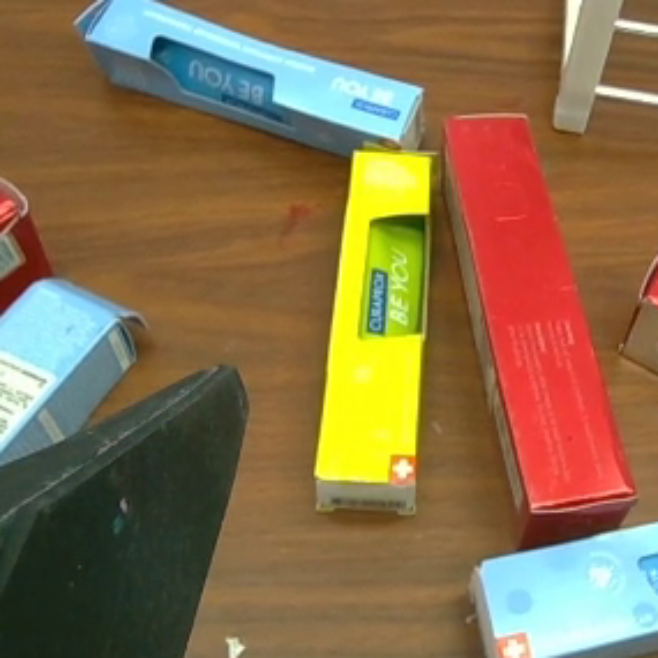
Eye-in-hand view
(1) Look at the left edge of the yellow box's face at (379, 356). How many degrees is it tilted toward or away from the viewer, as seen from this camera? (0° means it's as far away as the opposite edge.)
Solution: 0°
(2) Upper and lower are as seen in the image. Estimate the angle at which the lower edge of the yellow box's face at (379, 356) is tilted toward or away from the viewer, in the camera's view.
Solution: 30° toward
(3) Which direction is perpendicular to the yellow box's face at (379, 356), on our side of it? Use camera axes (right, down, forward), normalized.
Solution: x=-0.04, y=-0.52, z=-0.85
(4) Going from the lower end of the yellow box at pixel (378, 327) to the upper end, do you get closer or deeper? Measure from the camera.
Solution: deeper
